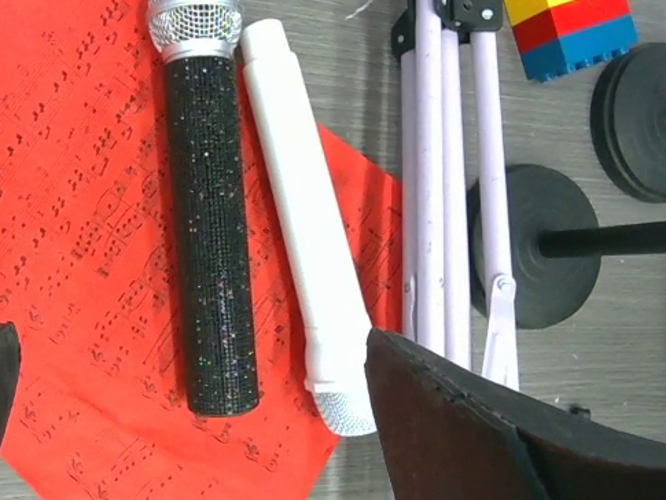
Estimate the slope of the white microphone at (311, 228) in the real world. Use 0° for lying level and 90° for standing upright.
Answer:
3°
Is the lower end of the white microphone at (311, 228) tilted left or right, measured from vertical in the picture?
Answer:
right
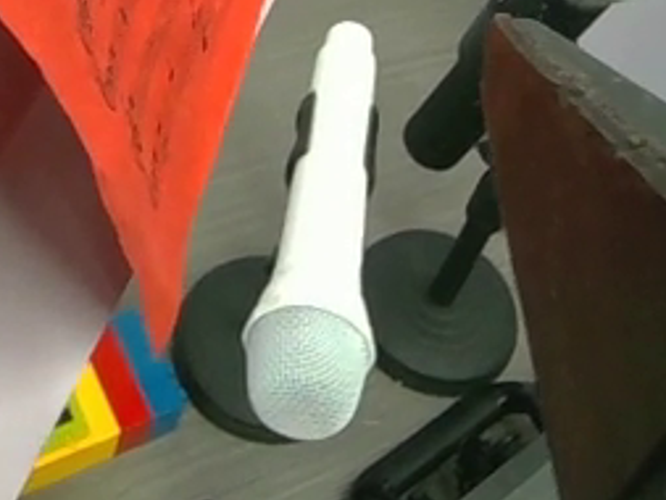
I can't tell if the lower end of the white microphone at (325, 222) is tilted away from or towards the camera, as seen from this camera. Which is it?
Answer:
towards
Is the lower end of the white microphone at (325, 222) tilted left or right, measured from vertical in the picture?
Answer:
left
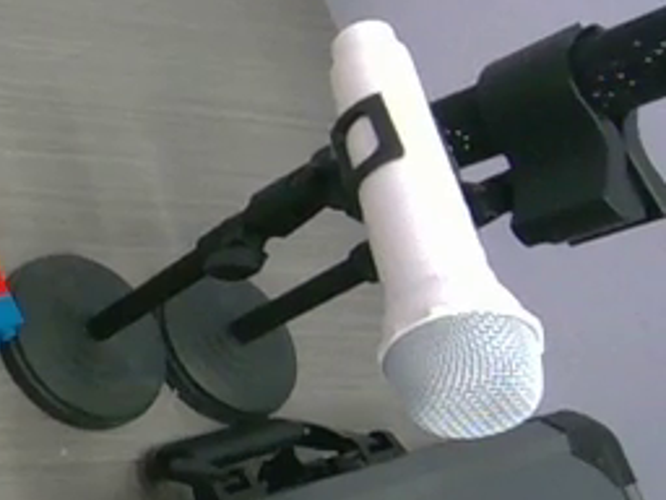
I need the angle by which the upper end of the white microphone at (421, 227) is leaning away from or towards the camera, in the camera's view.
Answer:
away by 46°
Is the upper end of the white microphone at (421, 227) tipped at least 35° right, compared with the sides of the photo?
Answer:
no
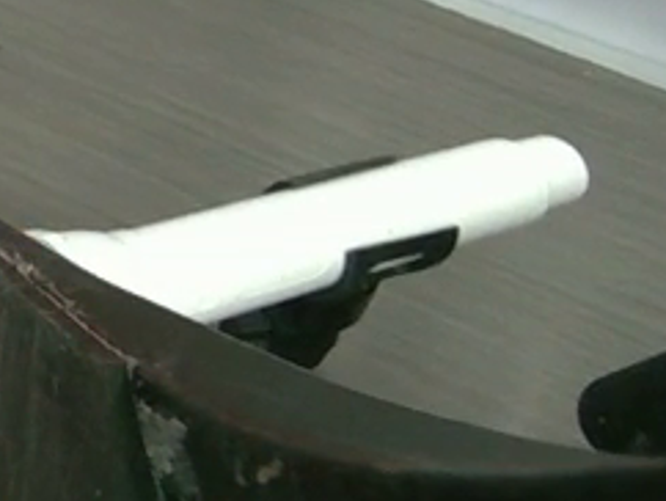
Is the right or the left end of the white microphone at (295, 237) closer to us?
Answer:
left
